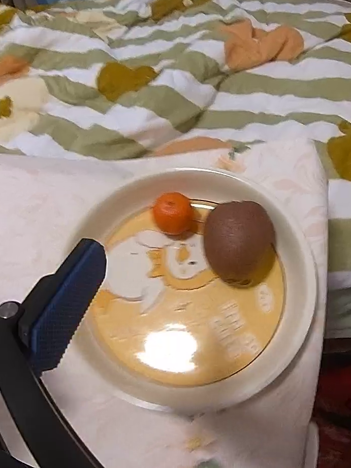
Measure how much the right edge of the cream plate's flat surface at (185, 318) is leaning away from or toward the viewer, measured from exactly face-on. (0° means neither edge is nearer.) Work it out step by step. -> Normal (right, down, forward): (-0.21, -0.44, -0.87)
Result: 12° toward the viewer
